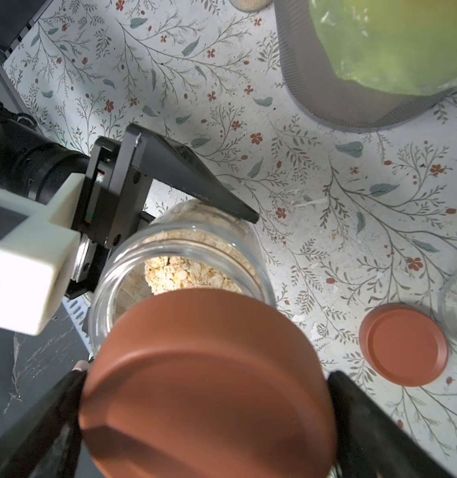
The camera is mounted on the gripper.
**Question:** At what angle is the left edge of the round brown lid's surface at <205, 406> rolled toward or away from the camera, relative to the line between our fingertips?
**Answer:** Away by 4 degrees.

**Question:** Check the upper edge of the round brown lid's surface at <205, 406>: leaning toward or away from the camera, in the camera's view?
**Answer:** Toward.

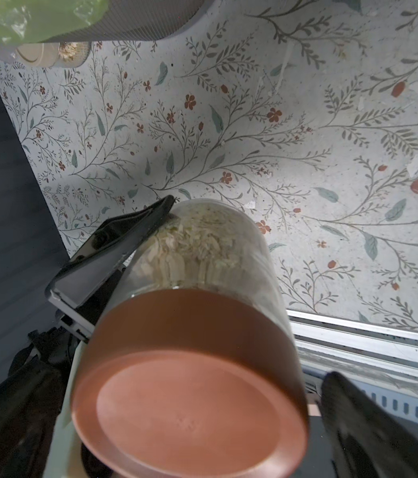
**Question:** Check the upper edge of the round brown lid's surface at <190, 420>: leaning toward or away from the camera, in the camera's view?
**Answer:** Toward.

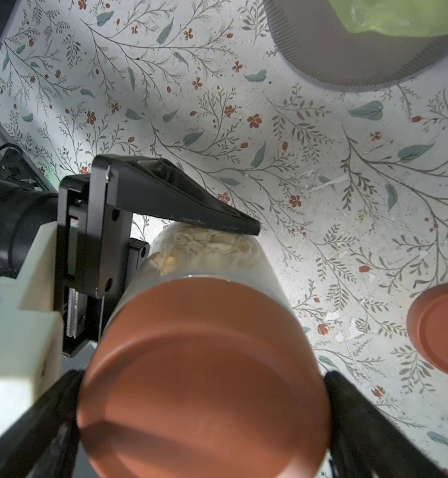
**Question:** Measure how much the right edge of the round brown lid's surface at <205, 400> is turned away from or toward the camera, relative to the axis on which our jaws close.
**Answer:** 0 degrees.

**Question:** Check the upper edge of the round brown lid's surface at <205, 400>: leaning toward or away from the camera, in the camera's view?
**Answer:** Toward.

